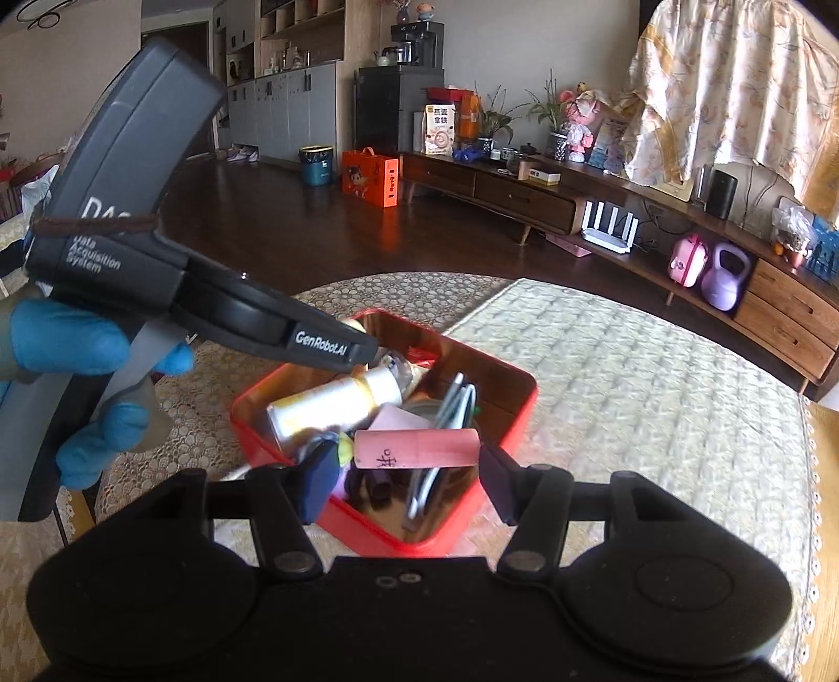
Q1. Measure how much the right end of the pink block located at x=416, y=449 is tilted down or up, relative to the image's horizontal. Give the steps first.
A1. Ends: right x=480, y=446; left x=353, y=450
Result: up by 2°

